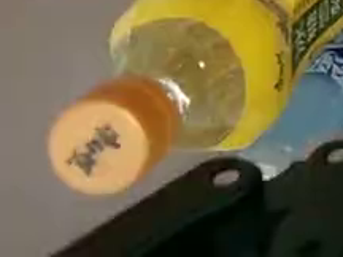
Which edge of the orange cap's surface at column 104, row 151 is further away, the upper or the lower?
the lower edge

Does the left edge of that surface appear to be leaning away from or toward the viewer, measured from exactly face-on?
away from the viewer

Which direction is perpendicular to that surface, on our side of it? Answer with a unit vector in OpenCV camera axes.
x=-0.42, y=0.40, z=-0.82

